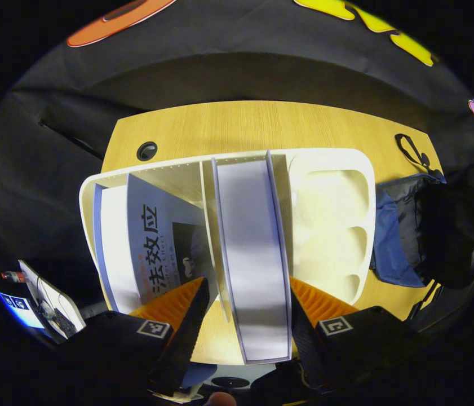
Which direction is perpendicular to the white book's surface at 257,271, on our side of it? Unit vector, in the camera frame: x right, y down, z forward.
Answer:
[-0.09, -0.16, -0.98]
